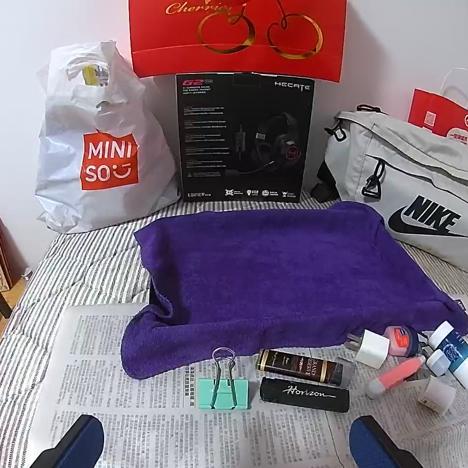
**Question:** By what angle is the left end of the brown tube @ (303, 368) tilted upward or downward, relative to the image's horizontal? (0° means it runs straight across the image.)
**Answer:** 11 deg up

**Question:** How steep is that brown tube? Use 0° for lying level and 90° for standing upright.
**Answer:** 3 deg

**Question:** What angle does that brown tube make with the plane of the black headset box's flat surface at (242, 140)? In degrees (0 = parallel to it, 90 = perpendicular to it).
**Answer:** 20 deg

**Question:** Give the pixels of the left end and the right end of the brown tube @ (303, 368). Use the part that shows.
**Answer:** (257, 358) and (349, 377)

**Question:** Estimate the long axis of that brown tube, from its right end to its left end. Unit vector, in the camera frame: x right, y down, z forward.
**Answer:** (-0.96, -0.10, 0.28)

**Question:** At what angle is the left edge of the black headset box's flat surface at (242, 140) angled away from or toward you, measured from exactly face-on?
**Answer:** 5 deg toward

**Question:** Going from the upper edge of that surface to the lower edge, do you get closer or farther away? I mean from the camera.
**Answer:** farther away

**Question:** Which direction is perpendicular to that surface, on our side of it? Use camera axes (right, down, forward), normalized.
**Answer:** (0.06, 0.54, -0.84)

